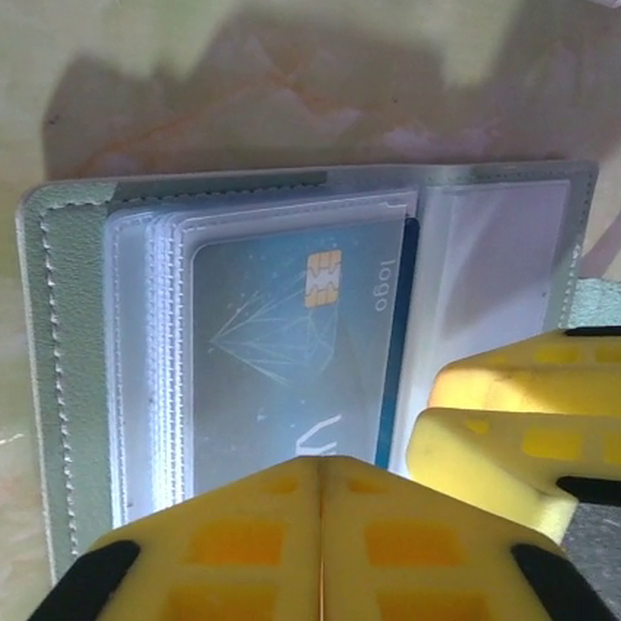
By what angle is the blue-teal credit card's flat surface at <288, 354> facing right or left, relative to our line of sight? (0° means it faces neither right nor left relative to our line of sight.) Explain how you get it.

Normal (right, down, forward): x=0.58, y=0.35, z=-0.74
Result: 37° right

